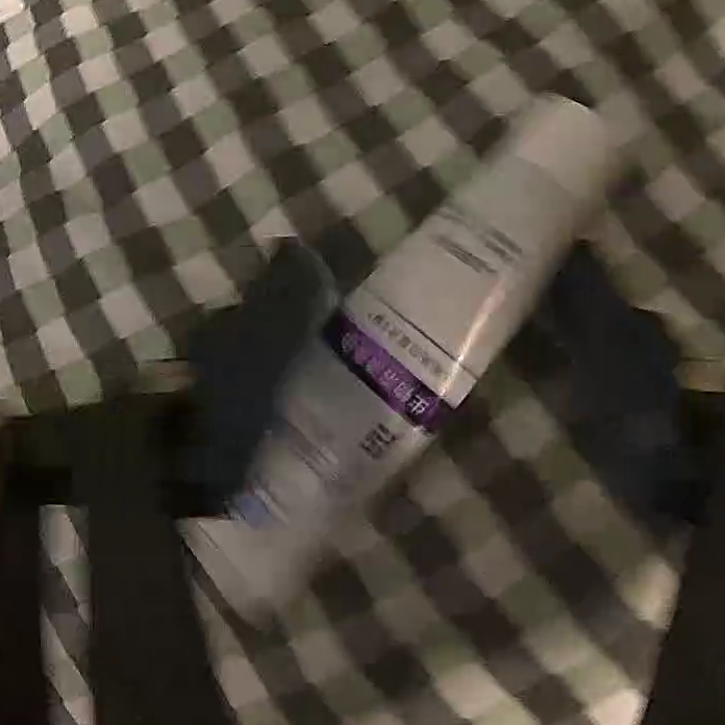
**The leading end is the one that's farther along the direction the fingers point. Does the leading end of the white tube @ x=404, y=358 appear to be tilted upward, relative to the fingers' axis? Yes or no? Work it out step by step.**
Ends: upper x=581, y=104; lower x=212, y=592
Axis, lower to upper (right, down, forward): x=0.60, y=-0.80, z=-0.05
Fingers: x=0.08, y=-0.63, z=0.77
Result: yes

